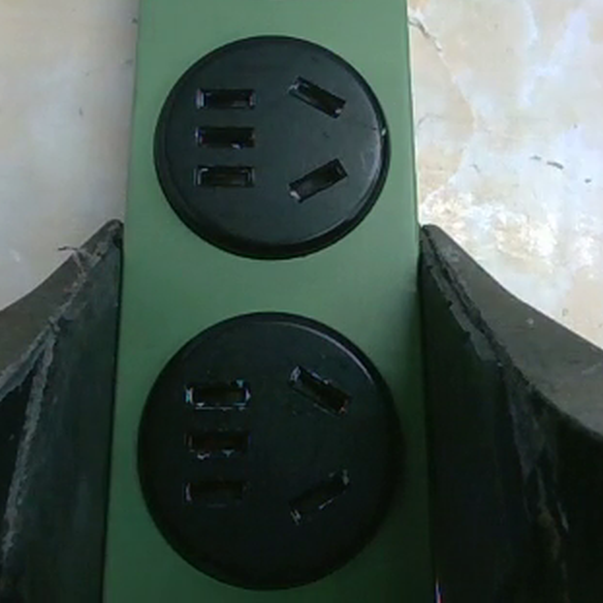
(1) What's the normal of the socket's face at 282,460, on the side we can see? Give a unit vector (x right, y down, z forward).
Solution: x=0.05, y=-0.14, z=-0.99
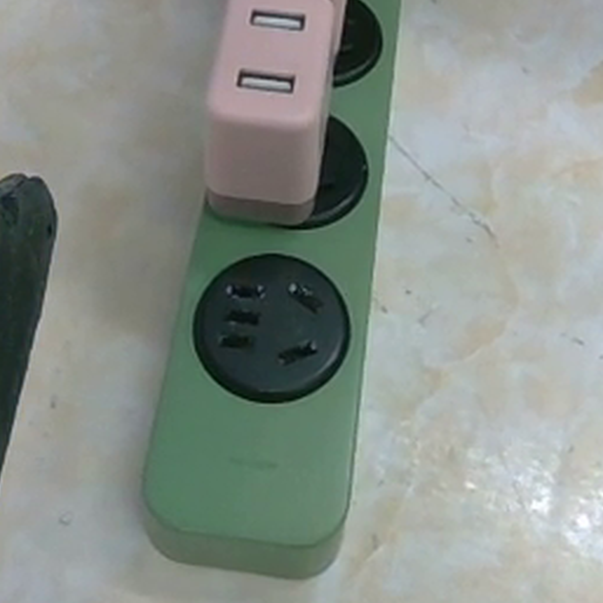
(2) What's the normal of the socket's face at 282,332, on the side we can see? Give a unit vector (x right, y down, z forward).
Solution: x=0.05, y=-0.40, z=-0.91
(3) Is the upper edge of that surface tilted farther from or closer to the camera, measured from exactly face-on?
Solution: Farther.
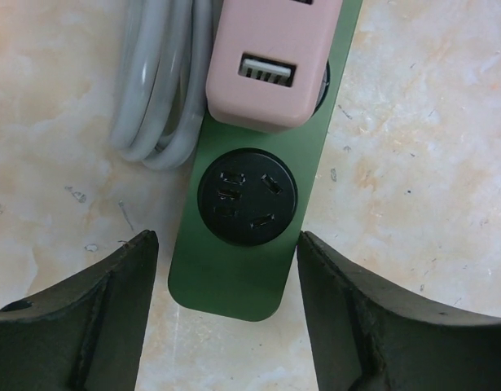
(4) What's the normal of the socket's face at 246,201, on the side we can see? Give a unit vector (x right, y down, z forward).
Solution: x=0.13, y=0.18, z=-0.98
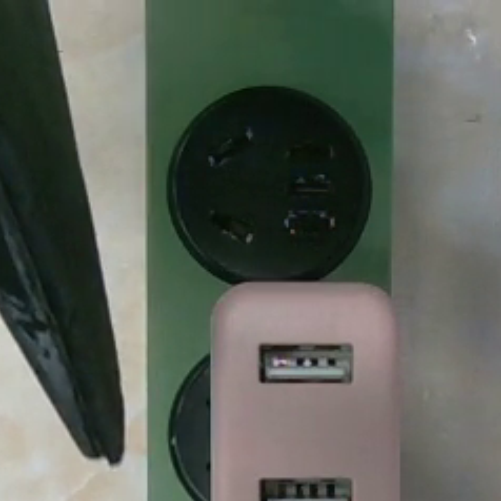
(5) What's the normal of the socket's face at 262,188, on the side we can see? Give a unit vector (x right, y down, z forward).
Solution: x=-0.09, y=-0.23, z=-0.97
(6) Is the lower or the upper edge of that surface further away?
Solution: Upper.
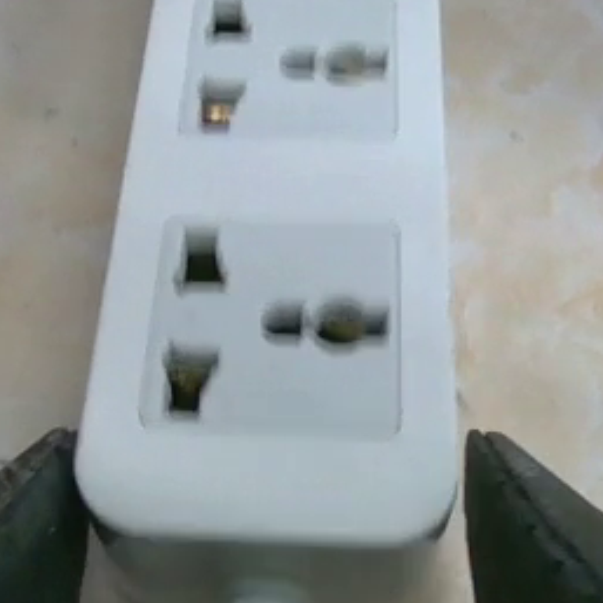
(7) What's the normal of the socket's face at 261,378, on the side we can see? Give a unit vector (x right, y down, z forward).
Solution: x=0.01, y=-0.54, z=-0.84
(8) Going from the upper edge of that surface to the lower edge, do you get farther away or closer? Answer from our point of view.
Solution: Closer.
